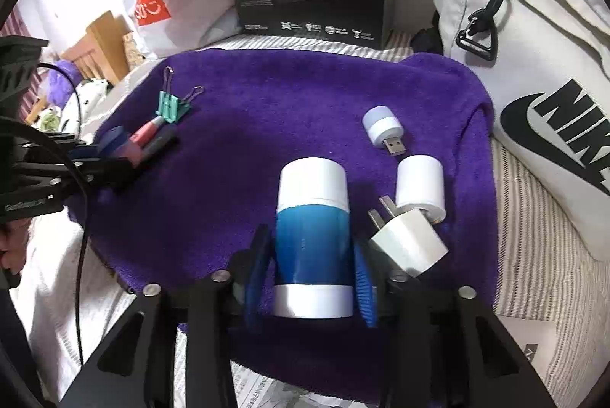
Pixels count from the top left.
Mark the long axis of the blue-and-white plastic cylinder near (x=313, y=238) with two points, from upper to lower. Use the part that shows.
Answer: (x=311, y=157) and (x=314, y=319)
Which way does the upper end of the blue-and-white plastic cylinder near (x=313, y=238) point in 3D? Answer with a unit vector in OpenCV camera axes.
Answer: x=0.00, y=-0.91, z=0.42
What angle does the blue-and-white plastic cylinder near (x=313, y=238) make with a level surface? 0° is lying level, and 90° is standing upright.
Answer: 1 degree
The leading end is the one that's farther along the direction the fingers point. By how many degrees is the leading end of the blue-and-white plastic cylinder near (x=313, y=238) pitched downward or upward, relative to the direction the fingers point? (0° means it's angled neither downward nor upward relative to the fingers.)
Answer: up by 43 degrees
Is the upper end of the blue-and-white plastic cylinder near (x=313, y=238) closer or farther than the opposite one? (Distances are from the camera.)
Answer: farther
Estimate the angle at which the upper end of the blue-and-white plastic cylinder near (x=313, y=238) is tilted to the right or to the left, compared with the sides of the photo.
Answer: left by 1 degree
